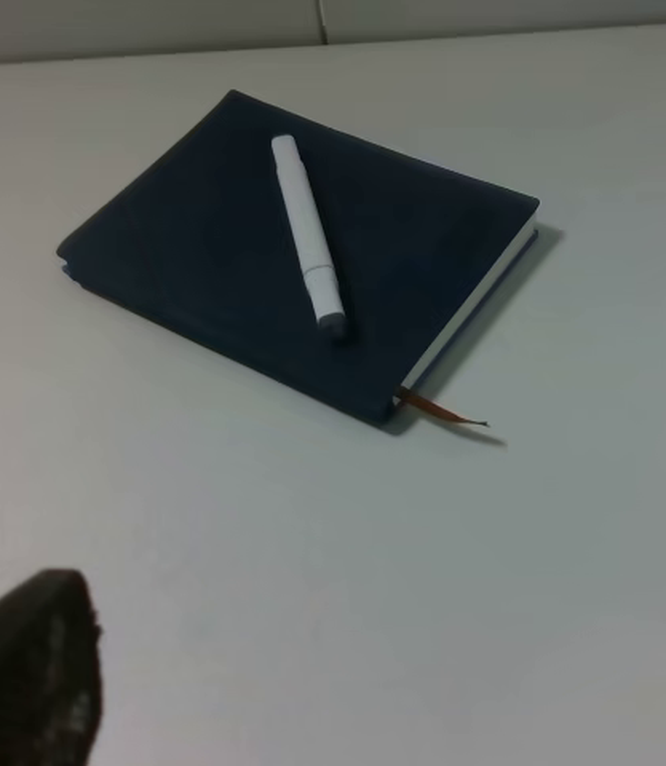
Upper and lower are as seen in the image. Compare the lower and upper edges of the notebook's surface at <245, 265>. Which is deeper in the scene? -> upper
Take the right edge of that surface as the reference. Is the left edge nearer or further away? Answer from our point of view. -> further away
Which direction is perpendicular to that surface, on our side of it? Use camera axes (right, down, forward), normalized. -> x=-0.14, y=-0.61, z=-0.78
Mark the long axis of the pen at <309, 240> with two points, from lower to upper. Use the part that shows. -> <336, 340> and <281, 135>
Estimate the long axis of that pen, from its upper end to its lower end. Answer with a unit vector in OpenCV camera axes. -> x=0.19, y=0.75, z=-0.64
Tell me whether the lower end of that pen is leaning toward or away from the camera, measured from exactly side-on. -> toward
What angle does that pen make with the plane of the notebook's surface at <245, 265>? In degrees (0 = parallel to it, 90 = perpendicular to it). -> 1°
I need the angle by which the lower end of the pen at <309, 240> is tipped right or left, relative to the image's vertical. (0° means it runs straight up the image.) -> 15° right
